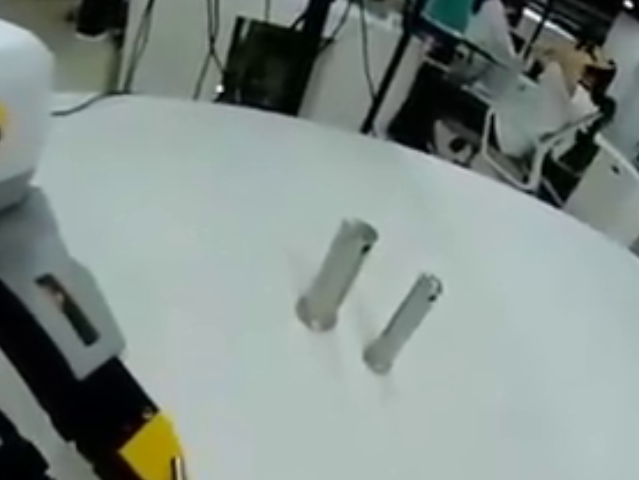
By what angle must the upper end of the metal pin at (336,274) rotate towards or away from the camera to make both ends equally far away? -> turn it away from the camera by 34 degrees
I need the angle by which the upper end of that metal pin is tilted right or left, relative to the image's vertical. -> right by 28 degrees
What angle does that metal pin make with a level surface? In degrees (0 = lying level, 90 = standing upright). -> 89 degrees
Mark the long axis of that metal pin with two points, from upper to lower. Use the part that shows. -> (363,221) and (308,327)
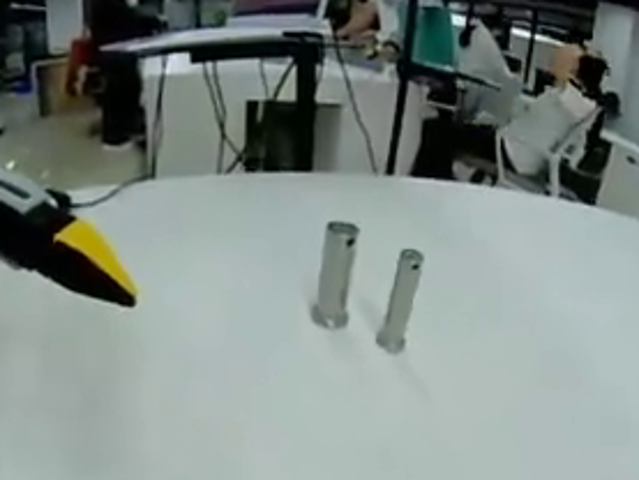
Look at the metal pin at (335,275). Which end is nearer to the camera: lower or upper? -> upper
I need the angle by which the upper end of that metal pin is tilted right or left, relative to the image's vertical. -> right by 9 degrees
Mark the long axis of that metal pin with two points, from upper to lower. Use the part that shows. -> (343,222) and (327,328)
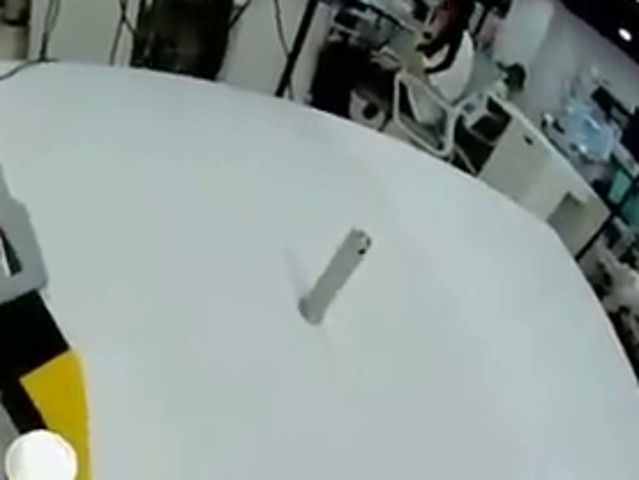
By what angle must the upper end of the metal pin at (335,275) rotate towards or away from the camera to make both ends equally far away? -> turn it away from the camera by 31 degrees
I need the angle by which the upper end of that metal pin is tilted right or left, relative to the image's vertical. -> right by 35 degrees
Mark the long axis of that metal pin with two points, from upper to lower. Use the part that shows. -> (364,233) and (306,317)
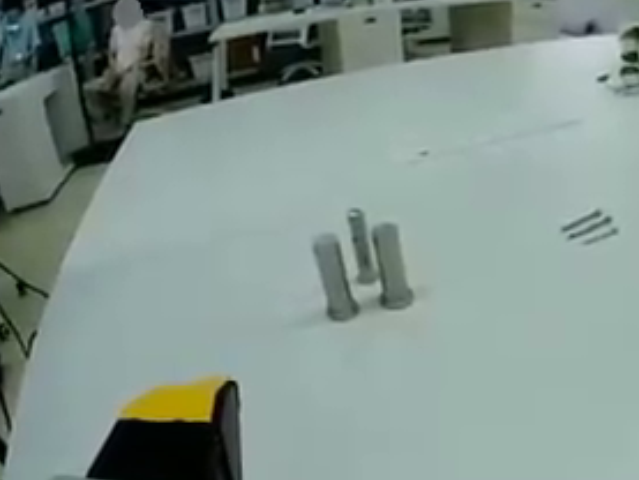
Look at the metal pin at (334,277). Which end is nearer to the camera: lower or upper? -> upper
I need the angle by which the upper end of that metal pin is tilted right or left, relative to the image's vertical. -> left by 14 degrees
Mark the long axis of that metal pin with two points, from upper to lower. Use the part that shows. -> (323,234) and (345,320)
